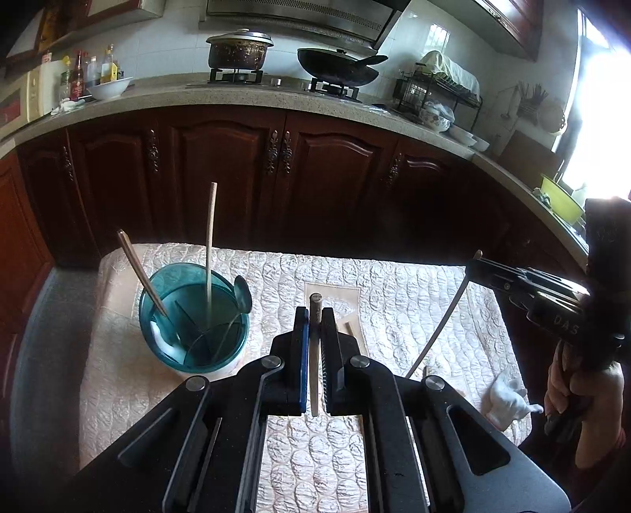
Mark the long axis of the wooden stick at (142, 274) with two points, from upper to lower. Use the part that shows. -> (119, 229) and (168, 317)
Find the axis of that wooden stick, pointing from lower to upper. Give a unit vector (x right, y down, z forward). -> [-0.04, -0.79, -0.61]
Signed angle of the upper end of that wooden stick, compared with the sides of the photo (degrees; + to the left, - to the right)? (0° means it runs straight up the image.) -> 29
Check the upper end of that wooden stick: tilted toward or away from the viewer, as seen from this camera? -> toward
